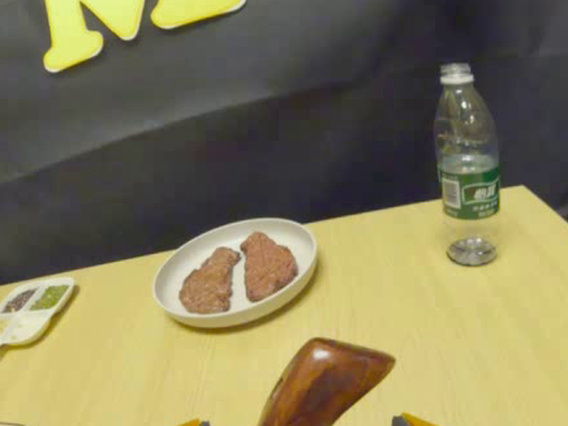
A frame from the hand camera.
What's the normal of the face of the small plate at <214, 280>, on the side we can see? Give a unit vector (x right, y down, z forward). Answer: x=-0.29, y=-0.82, z=-0.49
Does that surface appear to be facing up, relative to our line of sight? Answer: yes
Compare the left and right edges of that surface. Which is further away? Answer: left
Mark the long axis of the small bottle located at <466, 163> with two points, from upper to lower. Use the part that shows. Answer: <456, 63> and <468, 265>
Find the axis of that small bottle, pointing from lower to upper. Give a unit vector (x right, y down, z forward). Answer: x=-0.16, y=-0.95, z=-0.27
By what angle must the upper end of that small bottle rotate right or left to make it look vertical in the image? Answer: turn it right by 3 deg
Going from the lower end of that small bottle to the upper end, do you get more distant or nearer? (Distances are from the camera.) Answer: nearer
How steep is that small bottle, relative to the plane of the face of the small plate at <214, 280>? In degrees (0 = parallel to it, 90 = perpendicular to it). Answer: 74 deg
